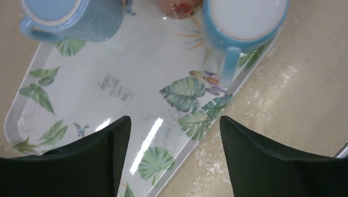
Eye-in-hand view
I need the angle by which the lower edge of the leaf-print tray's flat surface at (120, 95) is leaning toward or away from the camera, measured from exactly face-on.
7 deg away
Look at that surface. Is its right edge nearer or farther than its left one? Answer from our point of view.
nearer
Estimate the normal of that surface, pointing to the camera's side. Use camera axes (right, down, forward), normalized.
[-0.18, 0.12, -0.98]
